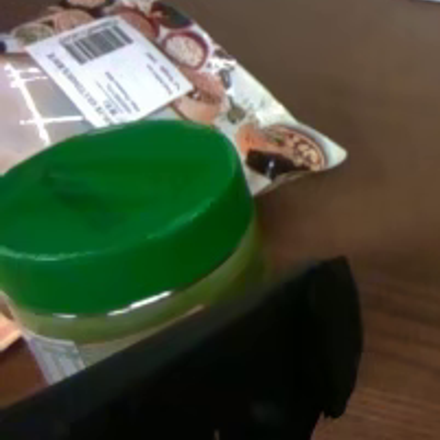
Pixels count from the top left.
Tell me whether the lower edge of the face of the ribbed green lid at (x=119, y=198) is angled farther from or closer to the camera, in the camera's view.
Closer.

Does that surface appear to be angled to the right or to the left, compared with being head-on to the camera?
Left.

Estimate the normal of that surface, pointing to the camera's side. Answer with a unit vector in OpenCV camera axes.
(-0.22, -0.74, -0.63)

